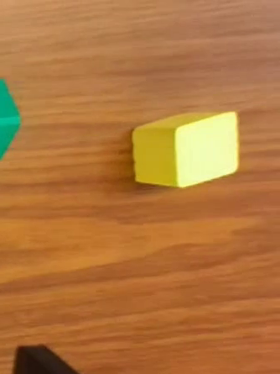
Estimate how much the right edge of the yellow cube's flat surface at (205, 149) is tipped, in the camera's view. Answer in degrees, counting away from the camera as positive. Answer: 44
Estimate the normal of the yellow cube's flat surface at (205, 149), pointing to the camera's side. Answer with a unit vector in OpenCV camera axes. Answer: (0.64, 0.08, -0.76)
